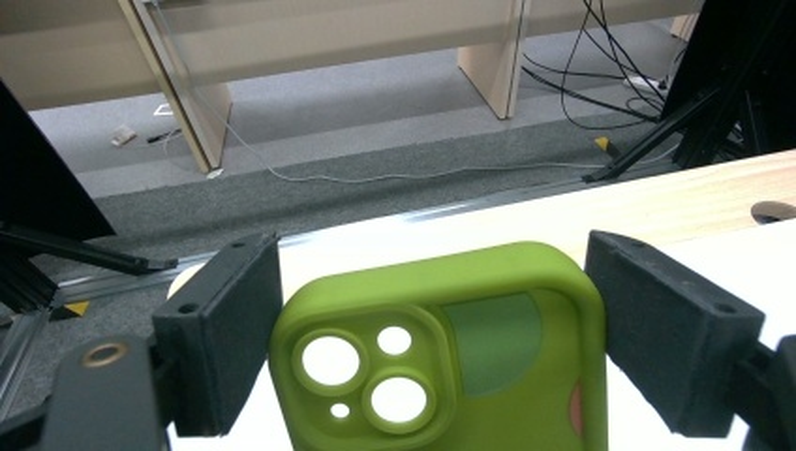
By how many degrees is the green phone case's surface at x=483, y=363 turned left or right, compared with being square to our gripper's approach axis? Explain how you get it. Normal (right, down, forward): (-0.02, 0.18, -0.98)
Fingers: (0.00, -0.30, 0.95)
Result: left by 1°
